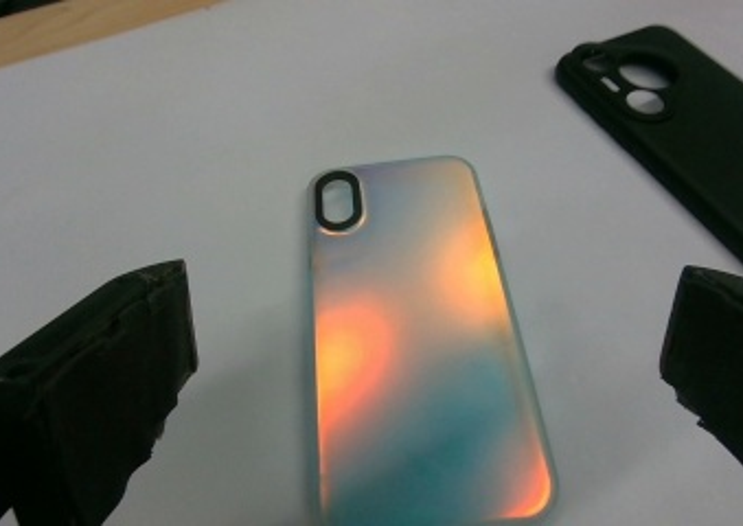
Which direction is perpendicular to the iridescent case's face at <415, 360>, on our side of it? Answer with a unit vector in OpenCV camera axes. x=-0.04, y=-0.52, z=-0.85
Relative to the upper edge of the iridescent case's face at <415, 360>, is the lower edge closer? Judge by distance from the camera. Yes
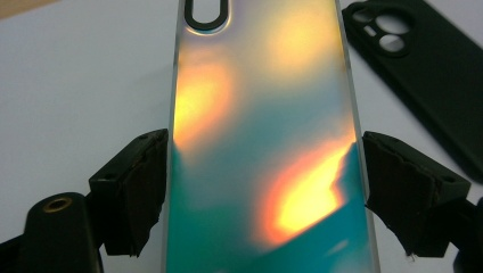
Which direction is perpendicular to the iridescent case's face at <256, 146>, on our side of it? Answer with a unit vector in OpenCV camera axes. x=0.01, y=-0.26, z=-0.97
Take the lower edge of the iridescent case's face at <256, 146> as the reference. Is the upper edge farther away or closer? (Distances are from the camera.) Farther away
